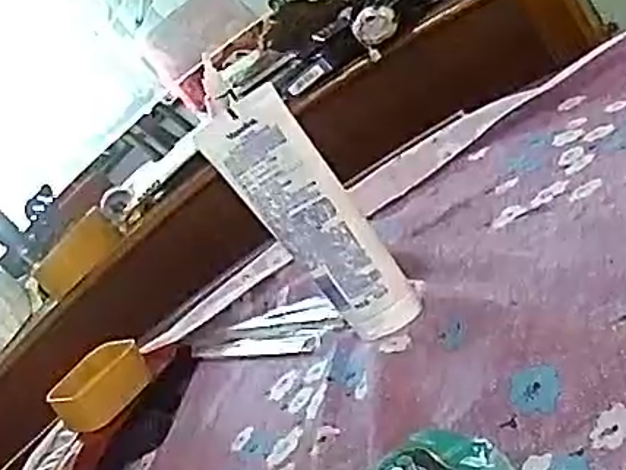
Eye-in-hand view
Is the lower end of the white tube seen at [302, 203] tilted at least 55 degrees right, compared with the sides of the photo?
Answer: No.
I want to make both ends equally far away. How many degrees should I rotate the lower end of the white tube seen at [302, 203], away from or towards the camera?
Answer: Turn it 5 degrees towards the camera.
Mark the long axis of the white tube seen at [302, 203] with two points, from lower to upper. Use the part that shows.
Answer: [403, 334] and [202, 75]
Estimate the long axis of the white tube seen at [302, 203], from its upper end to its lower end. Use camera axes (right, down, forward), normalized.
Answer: [0.61, 0.79, 0.11]
